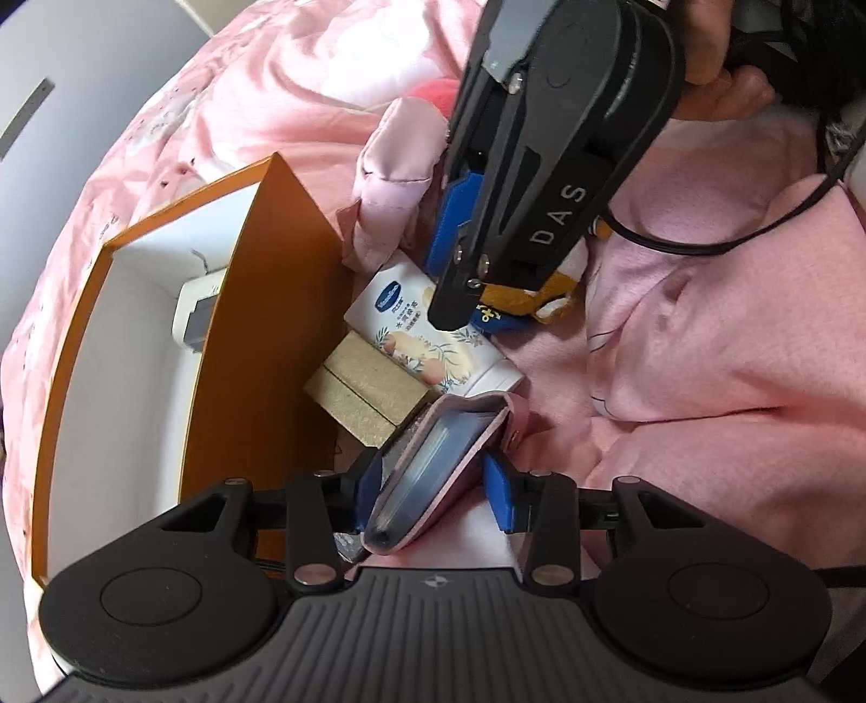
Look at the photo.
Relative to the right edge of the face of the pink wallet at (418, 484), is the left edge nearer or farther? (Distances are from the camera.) Farther
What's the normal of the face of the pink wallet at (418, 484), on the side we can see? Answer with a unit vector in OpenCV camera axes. [-0.22, -0.12, -0.97]
